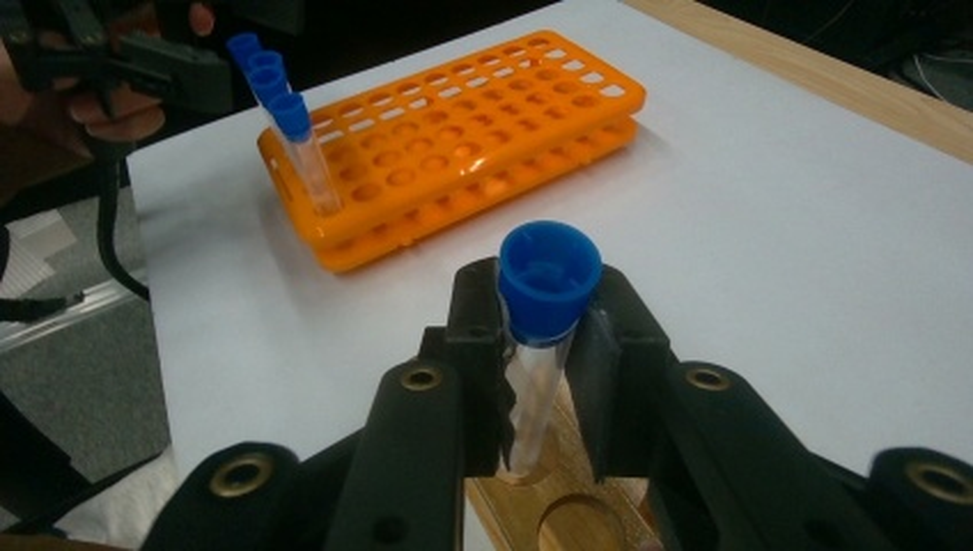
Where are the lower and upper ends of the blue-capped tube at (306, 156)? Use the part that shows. (330, 213) and (281, 95)
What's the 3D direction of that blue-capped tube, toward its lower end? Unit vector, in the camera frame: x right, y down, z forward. x=0.02, y=0.57, z=0.82
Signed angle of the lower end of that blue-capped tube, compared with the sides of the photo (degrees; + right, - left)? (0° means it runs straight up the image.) 22
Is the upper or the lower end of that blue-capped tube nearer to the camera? The upper end
